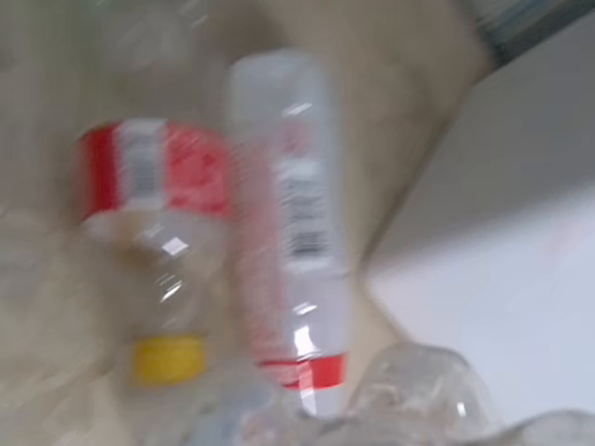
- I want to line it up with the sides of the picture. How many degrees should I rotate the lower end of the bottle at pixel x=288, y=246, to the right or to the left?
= turn it left by 5 degrees
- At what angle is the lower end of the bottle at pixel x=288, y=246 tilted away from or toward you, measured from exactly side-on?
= toward by 3 degrees
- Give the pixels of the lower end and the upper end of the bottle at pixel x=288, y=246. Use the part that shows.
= x=303, y=418 and x=271, y=50
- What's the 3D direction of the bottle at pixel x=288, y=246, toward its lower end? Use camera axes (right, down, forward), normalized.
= [0.07, 0.99, -0.09]
